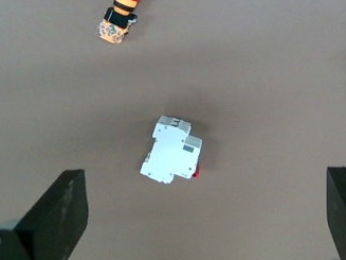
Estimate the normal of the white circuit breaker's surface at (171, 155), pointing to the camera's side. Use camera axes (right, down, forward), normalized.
[-0.13, 0.30, -0.95]
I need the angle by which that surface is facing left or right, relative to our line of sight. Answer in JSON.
{"direction": "left", "degrees": 8}
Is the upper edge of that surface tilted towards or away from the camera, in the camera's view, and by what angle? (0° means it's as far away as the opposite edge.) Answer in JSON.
{"direction": "towards", "degrees": 21}
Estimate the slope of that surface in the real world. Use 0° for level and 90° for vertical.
2°
